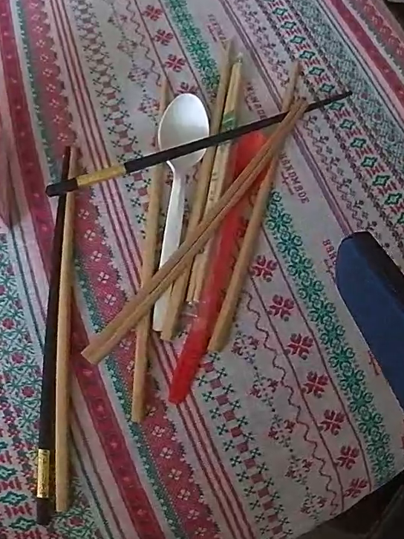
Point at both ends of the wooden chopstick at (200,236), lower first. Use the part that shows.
(87,360) and (305,104)
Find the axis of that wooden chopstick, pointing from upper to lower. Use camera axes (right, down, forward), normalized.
[-0.61, 0.75, -0.27]
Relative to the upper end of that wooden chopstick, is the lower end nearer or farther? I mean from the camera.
Nearer.
